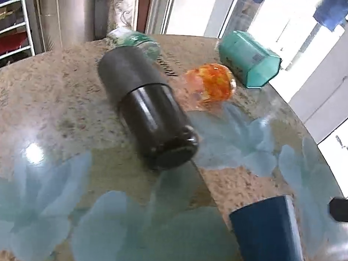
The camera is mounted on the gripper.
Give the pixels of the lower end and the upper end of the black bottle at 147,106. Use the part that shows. 177,166 and 112,49
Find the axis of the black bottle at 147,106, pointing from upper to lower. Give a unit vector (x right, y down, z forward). [0.40, 0.81, -0.42]
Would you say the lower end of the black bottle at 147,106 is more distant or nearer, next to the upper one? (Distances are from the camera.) Nearer.
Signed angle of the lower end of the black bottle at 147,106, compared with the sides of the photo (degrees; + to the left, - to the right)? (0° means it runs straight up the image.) -29
